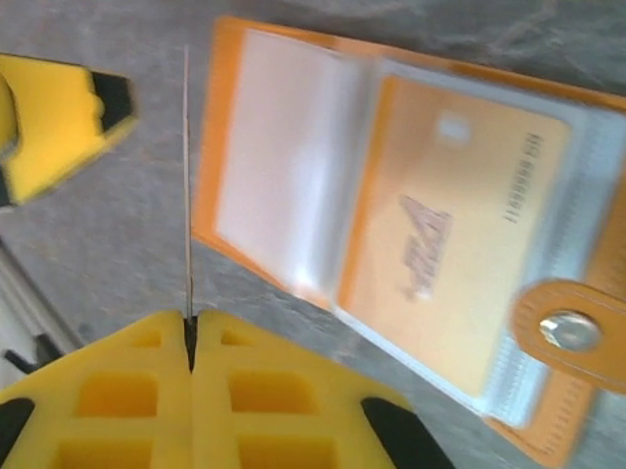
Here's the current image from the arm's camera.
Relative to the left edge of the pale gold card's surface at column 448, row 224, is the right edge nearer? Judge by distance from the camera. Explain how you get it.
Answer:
Normal (right, down, forward): [-0.66, 0.23, -0.71]
Result: Yes
